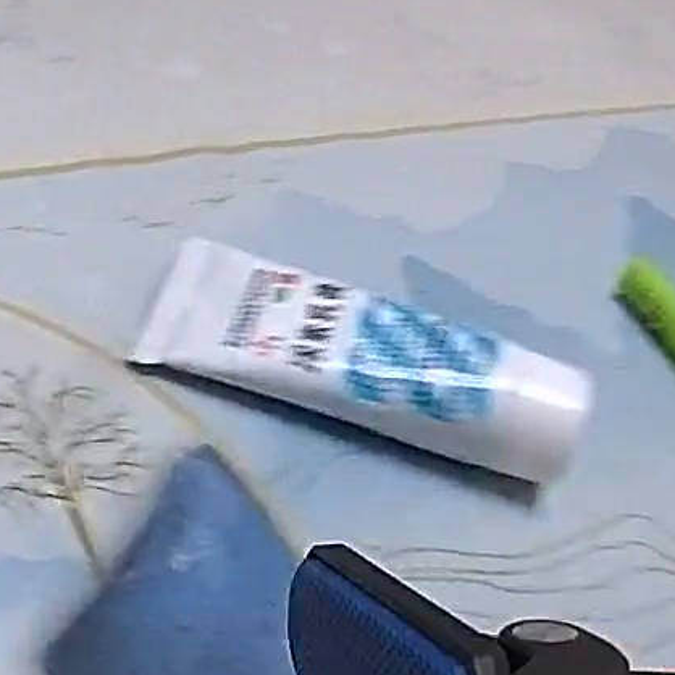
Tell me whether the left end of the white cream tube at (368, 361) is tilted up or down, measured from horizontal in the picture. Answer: up
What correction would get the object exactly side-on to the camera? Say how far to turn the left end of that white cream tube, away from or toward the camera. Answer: turn it toward the camera by 4 deg
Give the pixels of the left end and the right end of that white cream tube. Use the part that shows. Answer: (153, 282) and (580, 441)
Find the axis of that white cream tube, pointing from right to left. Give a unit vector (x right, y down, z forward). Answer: [-0.94, -0.34, 0.10]
